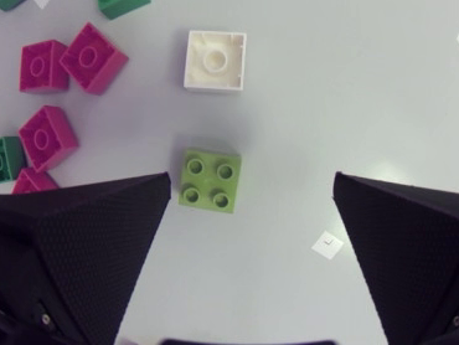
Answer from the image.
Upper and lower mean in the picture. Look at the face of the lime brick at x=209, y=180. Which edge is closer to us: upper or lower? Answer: Upper
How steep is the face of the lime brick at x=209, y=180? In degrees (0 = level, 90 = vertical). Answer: 2 degrees
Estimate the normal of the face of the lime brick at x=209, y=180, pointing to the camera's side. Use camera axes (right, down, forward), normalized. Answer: [-0.04, 0.14, -0.99]
